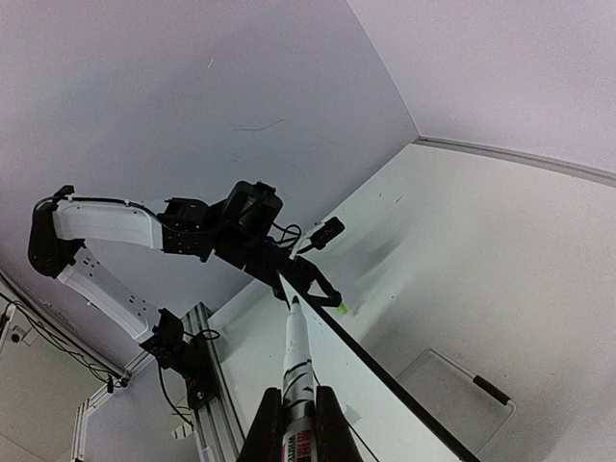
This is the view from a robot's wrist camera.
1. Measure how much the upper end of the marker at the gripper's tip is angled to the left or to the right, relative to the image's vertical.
1° to the left.
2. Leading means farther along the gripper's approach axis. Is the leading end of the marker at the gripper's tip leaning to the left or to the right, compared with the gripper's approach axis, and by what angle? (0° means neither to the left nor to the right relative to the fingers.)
1° to the left.
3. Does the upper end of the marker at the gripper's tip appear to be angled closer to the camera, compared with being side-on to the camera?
No.
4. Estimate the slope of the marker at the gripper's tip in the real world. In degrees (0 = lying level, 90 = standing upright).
11°.
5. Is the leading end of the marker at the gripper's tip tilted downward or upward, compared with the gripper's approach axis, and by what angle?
5° downward.
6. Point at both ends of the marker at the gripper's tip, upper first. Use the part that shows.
(x=298, y=296) and (x=300, y=461)
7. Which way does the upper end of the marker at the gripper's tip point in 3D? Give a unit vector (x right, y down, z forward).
(-0.04, -0.36, 0.93)
